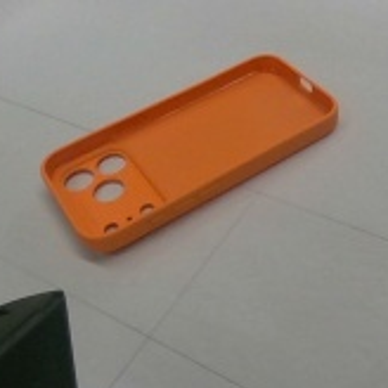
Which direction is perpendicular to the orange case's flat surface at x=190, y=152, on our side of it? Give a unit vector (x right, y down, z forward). [-0.21, -0.67, -0.71]
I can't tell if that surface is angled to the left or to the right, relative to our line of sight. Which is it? to the left
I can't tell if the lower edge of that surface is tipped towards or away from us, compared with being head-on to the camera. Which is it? towards us
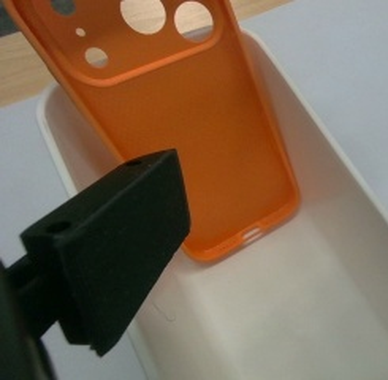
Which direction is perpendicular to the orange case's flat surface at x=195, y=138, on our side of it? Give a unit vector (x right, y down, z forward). [0.17, 0.45, -0.88]
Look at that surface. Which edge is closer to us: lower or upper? the upper edge
